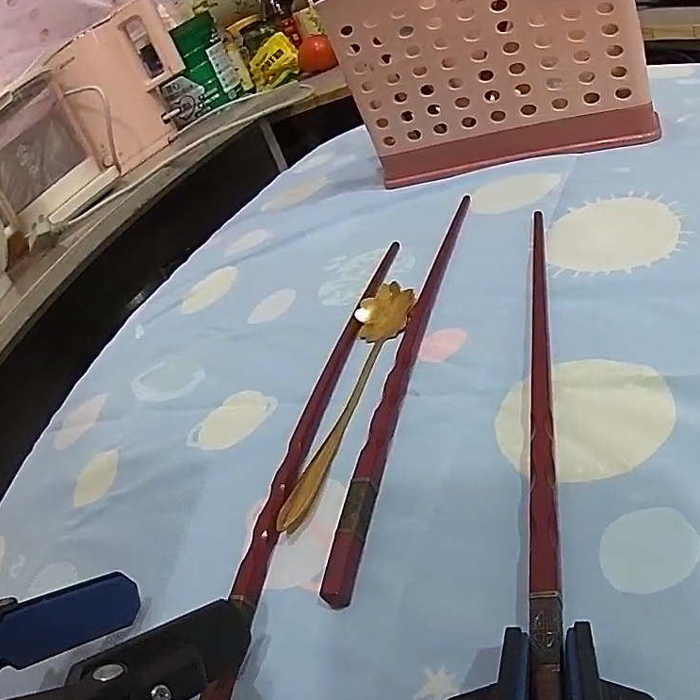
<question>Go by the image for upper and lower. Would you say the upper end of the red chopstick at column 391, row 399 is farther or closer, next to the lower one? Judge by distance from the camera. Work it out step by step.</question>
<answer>Ends: upper column 468, row 196; lower column 331, row 607
Axis, lower to upper (right, down, forward): (0.28, -0.63, 0.73)
Result: Farther.</answer>
